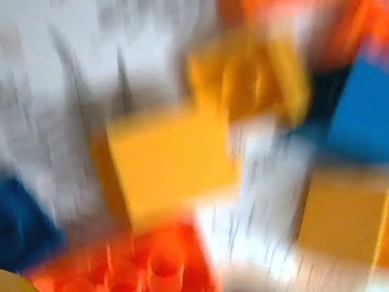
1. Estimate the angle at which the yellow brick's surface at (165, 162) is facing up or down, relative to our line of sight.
4 degrees up
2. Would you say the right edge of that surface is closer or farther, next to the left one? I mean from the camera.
farther
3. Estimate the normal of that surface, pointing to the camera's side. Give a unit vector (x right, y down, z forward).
(0.36, -0.09, -0.93)
